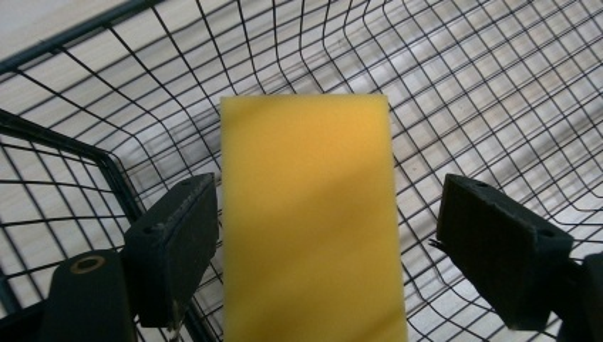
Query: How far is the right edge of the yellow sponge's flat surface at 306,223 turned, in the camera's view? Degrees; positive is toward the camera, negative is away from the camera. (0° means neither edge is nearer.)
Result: -5
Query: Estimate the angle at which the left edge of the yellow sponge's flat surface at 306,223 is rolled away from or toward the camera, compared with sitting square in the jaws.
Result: 4 degrees toward the camera
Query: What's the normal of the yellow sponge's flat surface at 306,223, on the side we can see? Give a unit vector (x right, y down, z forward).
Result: [0.07, -0.14, -0.99]
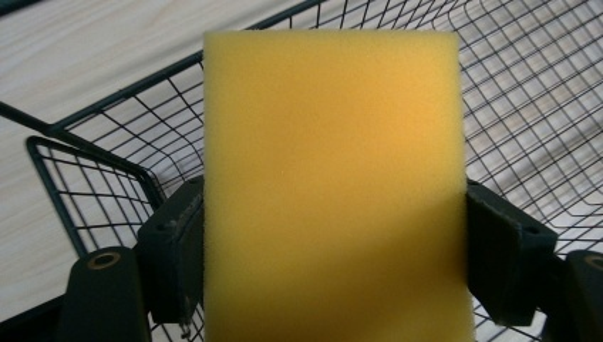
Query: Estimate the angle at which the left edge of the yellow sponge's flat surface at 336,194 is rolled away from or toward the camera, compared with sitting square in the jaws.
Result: 3 degrees toward the camera
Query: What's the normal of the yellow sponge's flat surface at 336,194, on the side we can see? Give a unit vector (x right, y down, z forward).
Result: [0.05, -0.01, -1.00]
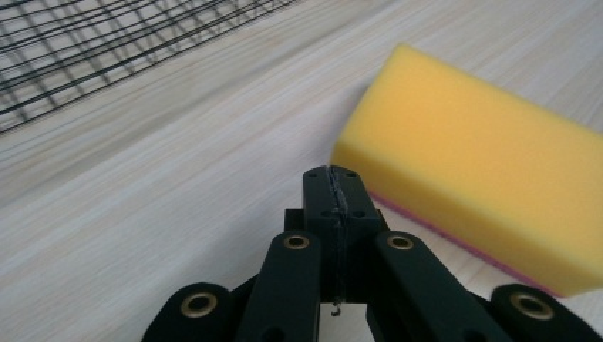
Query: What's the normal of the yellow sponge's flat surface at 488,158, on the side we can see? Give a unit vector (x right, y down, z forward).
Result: [0.11, -0.46, -0.88]
